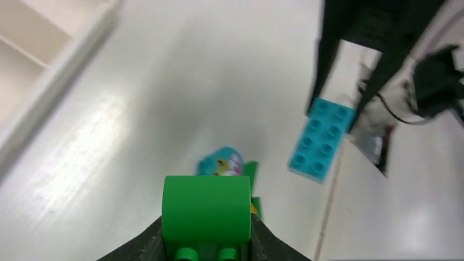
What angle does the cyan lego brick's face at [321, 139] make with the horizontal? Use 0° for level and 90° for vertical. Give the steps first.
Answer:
Normal (right, down, forward): (-0.14, -0.33, -0.93)
Up: (0.58, -0.33, -0.75)
Result: 43°
